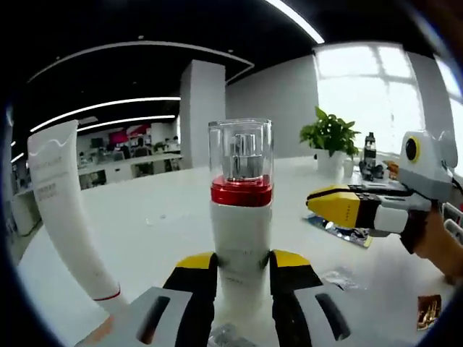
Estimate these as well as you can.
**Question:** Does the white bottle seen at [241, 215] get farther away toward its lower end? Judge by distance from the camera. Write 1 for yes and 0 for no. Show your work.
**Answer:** Ends: lower [241, 309]; upper [240, 119]
Axis, upper to lower (right, down, forward): (0.02, 0.99, 0.12)
Result: 1

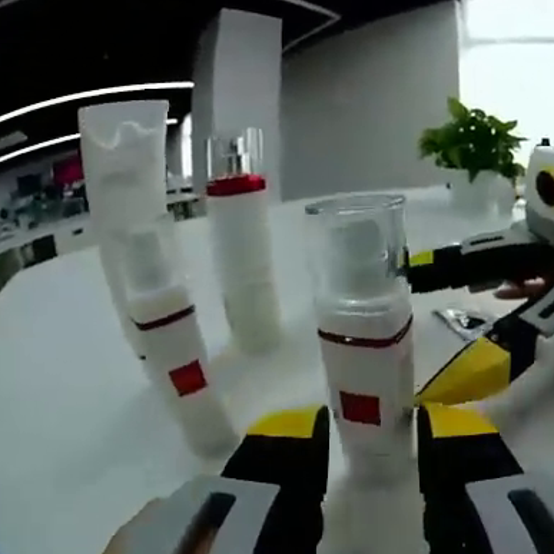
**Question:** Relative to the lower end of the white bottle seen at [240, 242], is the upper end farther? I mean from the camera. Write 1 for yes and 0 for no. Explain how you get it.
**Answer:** Ends: upper [230, 131]; lower [262, 352]
Axis, lower to upper (right, down, forward): (-0.14, -0.95, -0.29)
Result: 0

